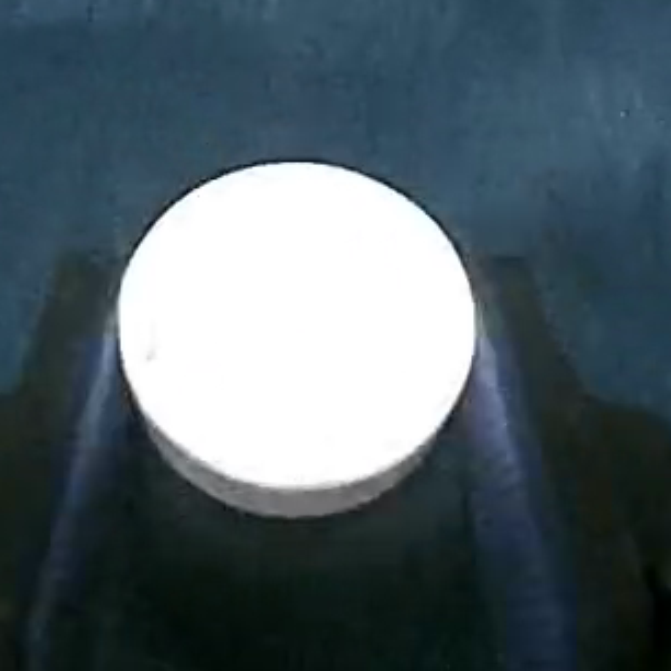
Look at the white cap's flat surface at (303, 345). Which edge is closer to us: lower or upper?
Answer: Lower
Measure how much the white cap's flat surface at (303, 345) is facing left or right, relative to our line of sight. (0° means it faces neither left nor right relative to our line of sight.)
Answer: 3° left
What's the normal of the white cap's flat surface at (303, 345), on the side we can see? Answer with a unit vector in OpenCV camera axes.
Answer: x=-0.02, y=-0.31, z=-0.95
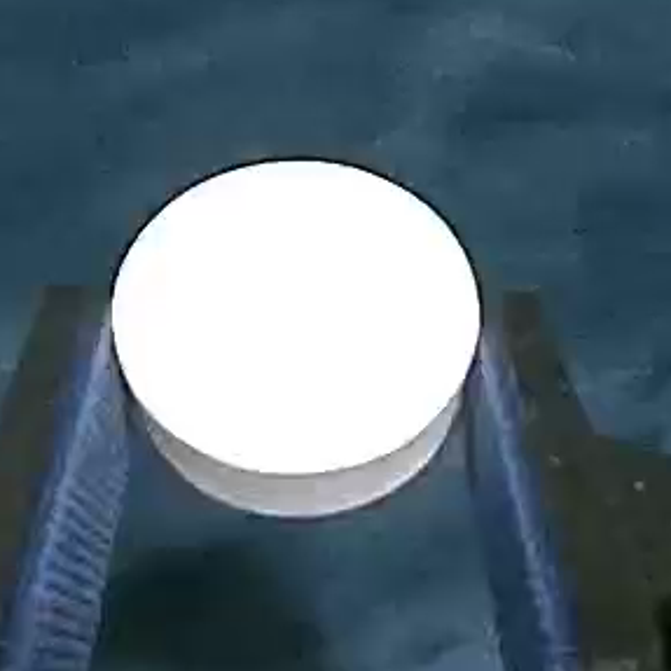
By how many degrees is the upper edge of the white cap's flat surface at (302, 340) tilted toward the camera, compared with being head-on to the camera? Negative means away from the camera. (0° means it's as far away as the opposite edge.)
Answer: -24
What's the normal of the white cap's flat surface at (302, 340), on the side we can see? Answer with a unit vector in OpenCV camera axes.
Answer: x=0.03, y=-0.42, z=-0.91
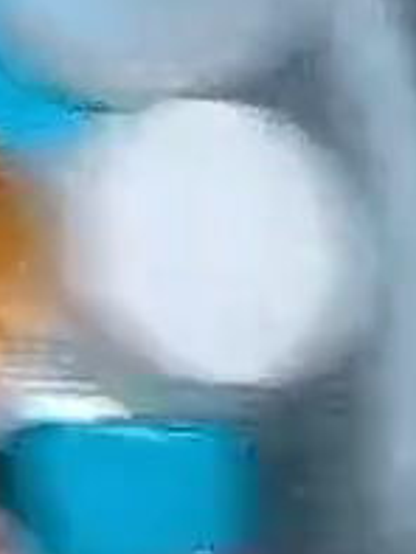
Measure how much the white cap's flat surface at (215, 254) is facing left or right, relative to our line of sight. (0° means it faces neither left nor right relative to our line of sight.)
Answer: 31° right
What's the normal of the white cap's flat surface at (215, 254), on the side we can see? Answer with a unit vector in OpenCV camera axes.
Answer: x=0.49, y=-0.29, z=-0.82
